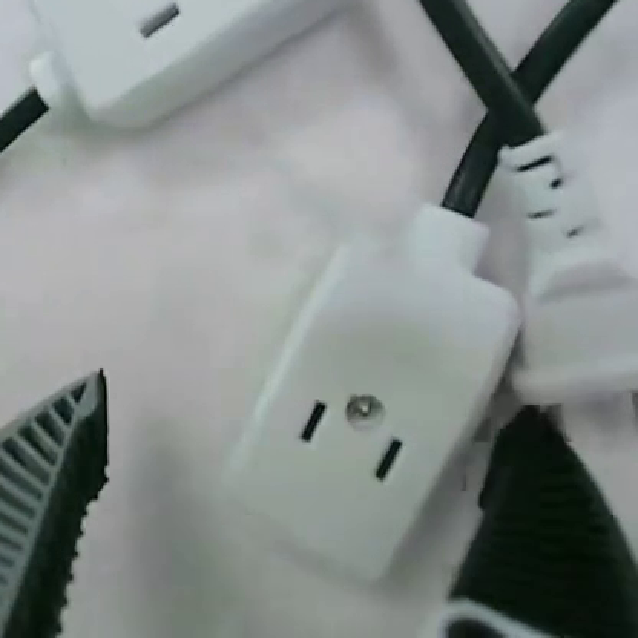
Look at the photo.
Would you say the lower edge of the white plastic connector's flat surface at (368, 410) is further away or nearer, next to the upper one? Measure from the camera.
further away
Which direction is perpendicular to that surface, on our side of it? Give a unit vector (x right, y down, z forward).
[-0.03, 0.08, -1.00]
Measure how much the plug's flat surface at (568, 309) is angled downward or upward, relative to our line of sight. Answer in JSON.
{"direction": "down", "degrees": 16}
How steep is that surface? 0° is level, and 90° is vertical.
7°
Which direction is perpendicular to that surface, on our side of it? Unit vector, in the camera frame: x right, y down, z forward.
[-0.05, 0.28, -0.96]
